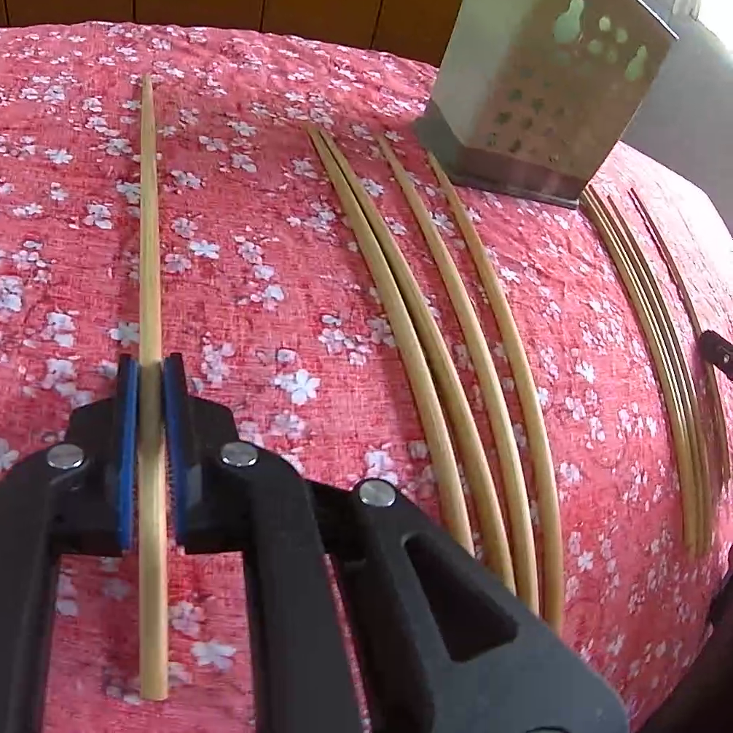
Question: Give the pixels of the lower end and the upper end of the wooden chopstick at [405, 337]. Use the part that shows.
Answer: [462, 557] and [309, 127]

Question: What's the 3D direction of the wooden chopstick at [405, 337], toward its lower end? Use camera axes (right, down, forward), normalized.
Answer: x=0.29, y=0.89, z=-0.35

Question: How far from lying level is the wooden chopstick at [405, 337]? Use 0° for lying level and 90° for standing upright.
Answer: 1°

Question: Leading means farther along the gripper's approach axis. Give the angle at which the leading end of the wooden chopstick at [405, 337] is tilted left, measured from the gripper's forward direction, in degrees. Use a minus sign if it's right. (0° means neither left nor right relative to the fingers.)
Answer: 3

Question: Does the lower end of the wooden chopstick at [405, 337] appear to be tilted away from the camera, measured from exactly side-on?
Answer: no

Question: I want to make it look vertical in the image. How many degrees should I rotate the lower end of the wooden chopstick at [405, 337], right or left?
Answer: turn it left by 20°

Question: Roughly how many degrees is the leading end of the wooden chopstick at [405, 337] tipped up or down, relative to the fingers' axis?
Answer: up by 35°

